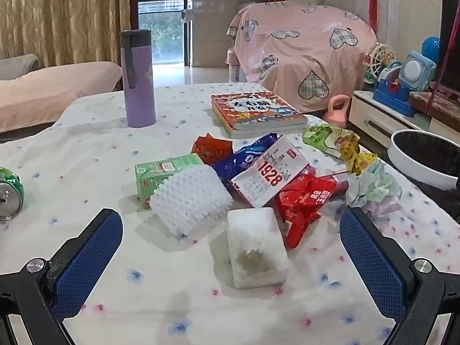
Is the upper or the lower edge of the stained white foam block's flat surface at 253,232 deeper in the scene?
upper

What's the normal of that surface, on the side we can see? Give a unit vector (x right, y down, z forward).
(0.00, -0.77, -0.64)

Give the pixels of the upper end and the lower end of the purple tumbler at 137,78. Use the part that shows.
134,29 and 142,127

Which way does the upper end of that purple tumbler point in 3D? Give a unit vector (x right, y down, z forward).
(0.02, -0.82, -0.58)

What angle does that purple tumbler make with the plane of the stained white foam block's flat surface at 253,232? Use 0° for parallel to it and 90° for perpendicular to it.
85°

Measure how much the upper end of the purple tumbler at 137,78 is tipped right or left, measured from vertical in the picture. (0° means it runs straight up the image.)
5° left

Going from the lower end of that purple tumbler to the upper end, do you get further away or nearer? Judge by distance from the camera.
nearer

